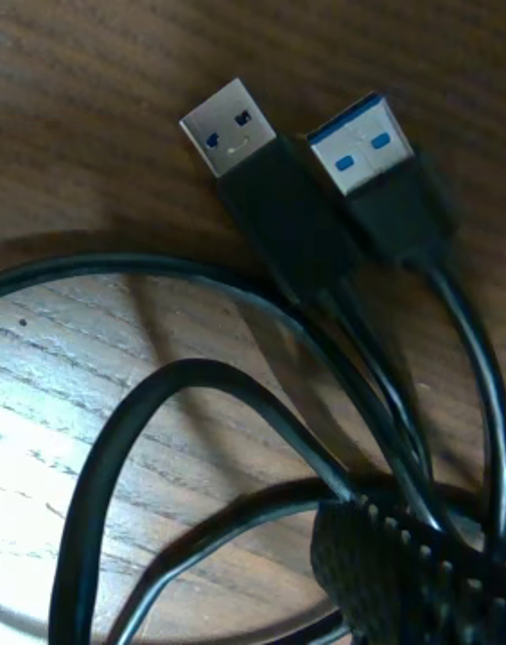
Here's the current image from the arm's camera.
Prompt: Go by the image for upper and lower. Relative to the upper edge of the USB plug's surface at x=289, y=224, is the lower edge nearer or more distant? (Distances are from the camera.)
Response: More distant.

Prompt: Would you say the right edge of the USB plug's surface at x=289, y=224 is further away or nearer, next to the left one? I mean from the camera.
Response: Further away.

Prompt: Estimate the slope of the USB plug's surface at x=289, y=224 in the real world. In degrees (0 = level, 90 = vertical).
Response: 3 degrees.

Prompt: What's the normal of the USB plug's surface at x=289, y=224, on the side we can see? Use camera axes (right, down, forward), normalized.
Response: (0.23, 0.30, -0.93)

